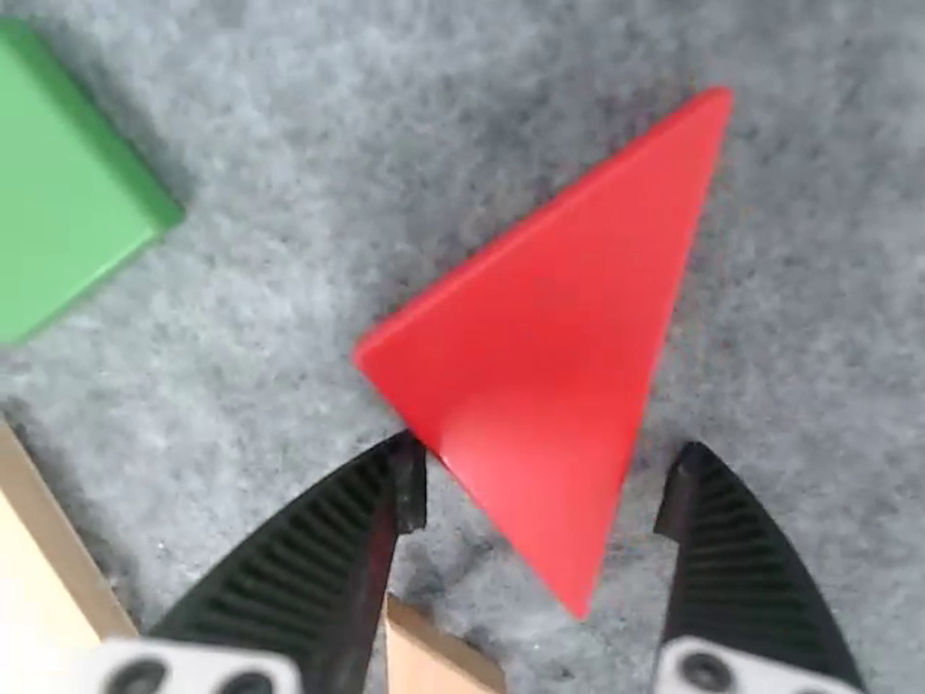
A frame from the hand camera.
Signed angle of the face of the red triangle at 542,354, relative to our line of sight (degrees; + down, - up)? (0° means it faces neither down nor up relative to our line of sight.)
24
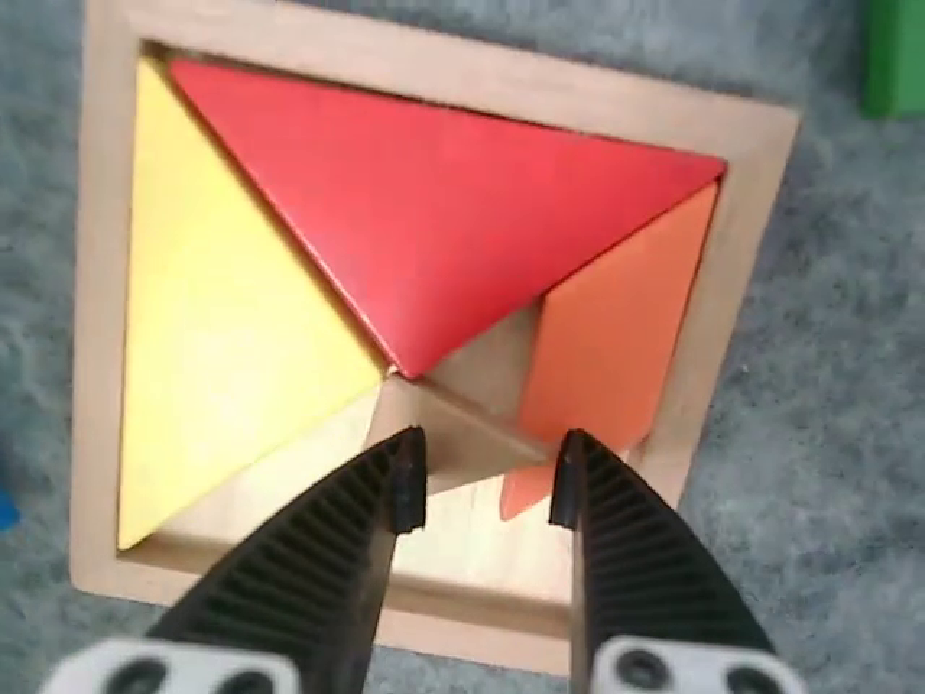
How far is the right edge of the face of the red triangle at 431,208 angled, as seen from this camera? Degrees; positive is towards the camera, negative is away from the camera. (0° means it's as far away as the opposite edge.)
6
